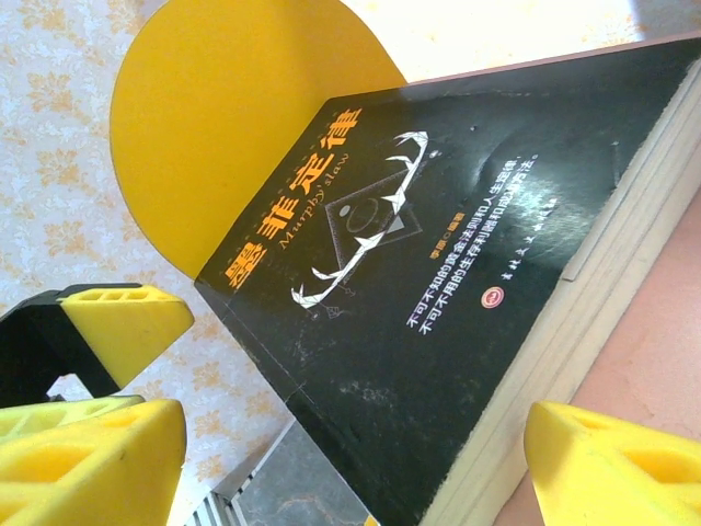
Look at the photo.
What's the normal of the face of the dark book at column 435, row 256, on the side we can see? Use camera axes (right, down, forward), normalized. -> (-0.65, -0.53, -0.54)
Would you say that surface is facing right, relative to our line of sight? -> no
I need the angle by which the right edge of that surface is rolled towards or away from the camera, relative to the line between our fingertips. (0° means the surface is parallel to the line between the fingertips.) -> towards by 40°
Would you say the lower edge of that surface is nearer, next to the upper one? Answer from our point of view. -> yes
